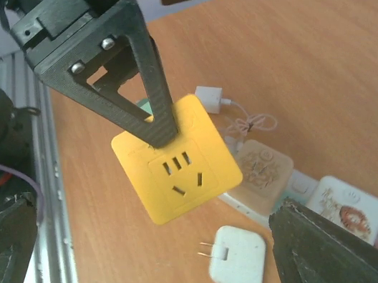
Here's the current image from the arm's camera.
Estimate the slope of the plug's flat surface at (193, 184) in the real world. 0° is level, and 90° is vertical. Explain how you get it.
Normal (right, down, forward): (0.08, 0.05, -1.00)
Up: (-0.08, -0.54, -0.84)
Result: 36 degrees
